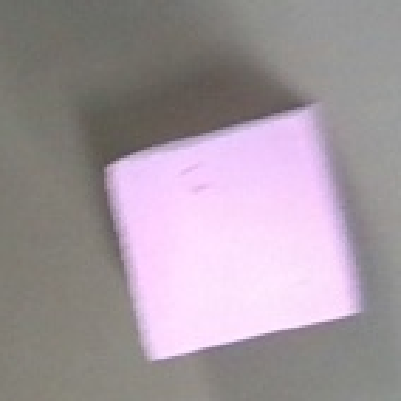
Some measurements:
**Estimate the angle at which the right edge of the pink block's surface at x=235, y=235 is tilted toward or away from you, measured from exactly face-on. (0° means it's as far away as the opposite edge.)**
toward me by 7°

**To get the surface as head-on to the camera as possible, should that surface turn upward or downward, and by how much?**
turn it upward by 8°

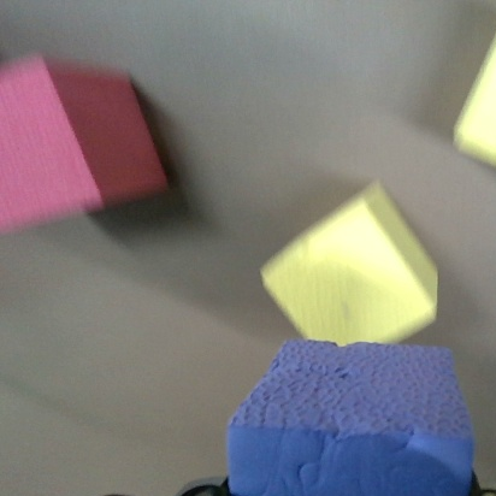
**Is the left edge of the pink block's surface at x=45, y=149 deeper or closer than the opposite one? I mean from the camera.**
deeper

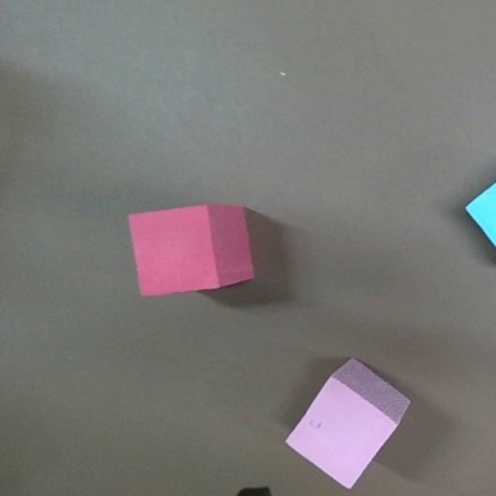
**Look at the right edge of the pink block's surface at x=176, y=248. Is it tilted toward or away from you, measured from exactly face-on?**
toward me

